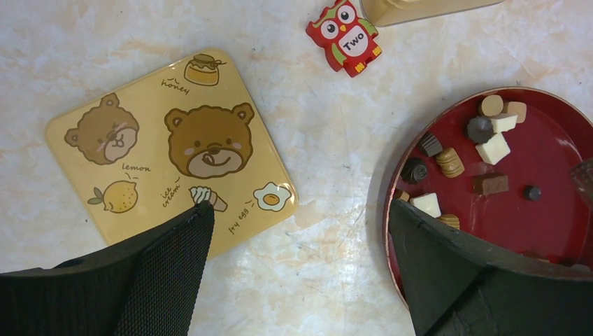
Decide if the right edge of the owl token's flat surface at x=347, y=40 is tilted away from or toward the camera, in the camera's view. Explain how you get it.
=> Normal (right, down, forward): [0.15, 0.08, -0.99]
Result: away
